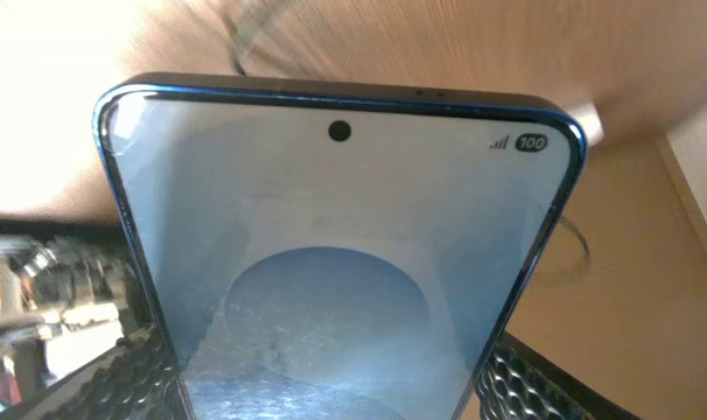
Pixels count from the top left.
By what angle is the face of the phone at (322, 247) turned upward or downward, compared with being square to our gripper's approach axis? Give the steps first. Normal (right, down, forward): x=0.01, y=0.54, z=-0.84
Fingers: x=-0.04, y=-0.44, z=0.90
Result: downward by 7 degrees
